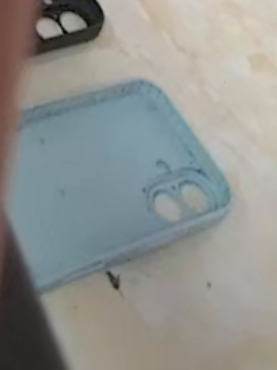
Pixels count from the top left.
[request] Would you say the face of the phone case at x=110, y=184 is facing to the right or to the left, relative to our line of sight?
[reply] Right.
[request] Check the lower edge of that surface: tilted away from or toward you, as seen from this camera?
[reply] Toward.
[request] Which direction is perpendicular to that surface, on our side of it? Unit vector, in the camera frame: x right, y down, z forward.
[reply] x=0.40, y=-0.54, z=-0.74
